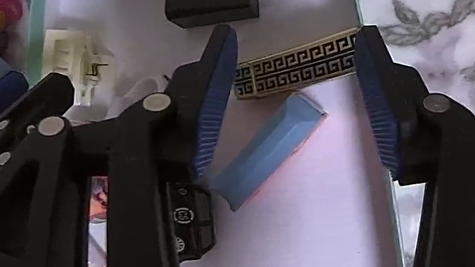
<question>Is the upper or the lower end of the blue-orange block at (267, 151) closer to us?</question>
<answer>upper</answer>
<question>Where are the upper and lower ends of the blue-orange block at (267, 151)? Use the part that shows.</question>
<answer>(314, 100) and (219, 199)</answer>
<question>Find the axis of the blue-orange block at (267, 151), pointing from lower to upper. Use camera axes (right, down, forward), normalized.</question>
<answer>[0.64, -0.72, -0.26]</answer>
